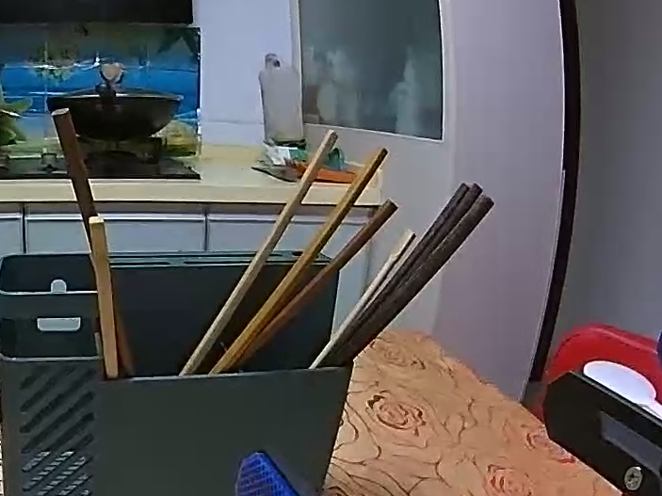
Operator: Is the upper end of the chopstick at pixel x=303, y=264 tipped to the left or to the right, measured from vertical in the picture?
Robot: Right
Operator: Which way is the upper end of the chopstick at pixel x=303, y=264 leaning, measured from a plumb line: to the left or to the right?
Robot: Right
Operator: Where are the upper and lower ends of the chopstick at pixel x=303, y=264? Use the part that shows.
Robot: x=383, y=147 and x=215, y=377
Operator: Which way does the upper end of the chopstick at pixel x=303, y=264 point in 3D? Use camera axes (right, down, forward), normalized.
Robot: (0.61, -0.79, 0.03)
